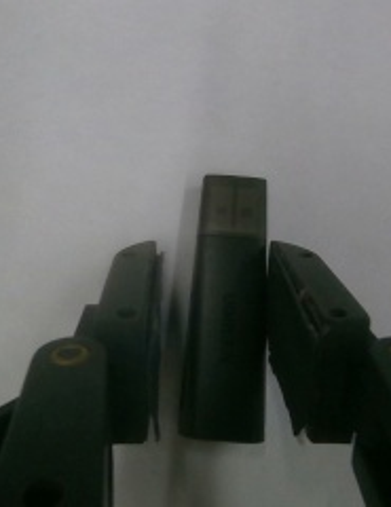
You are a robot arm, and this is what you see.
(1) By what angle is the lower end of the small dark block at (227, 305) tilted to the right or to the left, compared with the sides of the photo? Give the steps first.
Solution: Ends: lower (221, 441); upper (233, 176)
Result: 3° to the left
